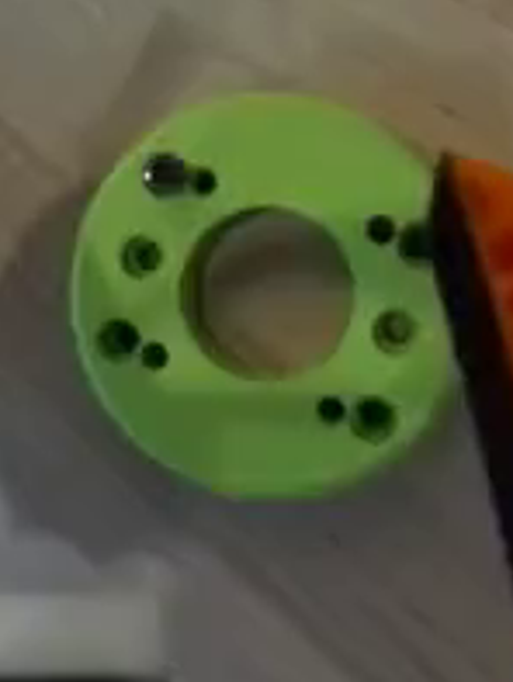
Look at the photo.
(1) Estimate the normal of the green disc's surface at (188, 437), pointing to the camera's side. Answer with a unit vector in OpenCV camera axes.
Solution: [-0.11, 0.05, -0.99]
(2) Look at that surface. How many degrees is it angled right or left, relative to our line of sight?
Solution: 9° left
